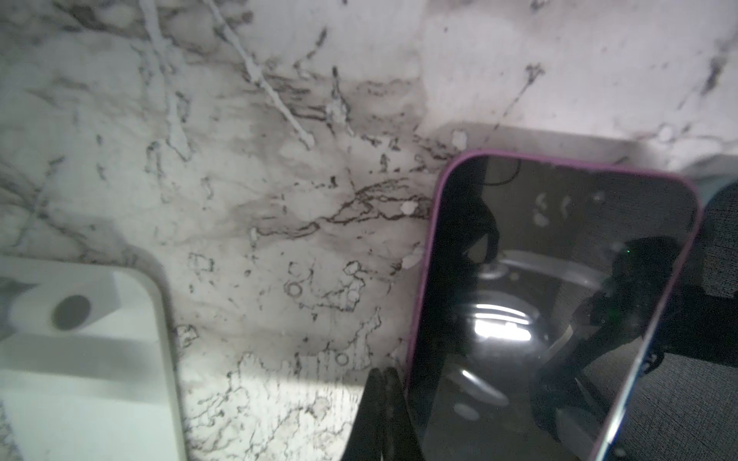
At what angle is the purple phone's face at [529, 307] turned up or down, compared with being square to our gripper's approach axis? Up by 14°
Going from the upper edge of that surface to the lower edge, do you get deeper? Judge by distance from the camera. Yes
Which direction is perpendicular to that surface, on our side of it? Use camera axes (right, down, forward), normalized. x=-0.11, y=0.20, z=-0.97
